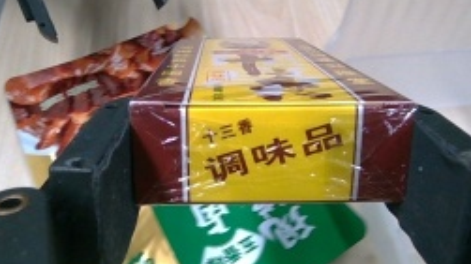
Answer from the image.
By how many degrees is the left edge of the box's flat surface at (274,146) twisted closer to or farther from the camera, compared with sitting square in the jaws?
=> 1° closer to the camera.
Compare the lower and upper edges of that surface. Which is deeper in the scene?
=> The lower edge.
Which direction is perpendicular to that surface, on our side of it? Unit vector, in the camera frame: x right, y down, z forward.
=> [0.05, 0.31, -0.95]
